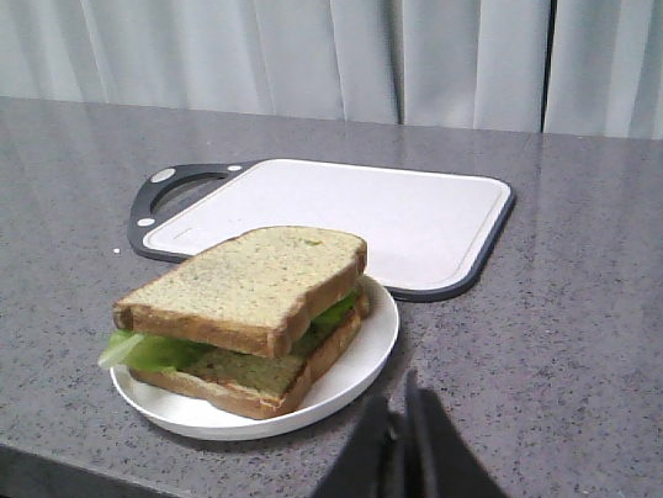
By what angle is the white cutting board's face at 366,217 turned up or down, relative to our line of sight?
Up by 65°
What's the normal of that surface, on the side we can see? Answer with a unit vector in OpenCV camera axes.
(-0.09, -0.88, -0.46)
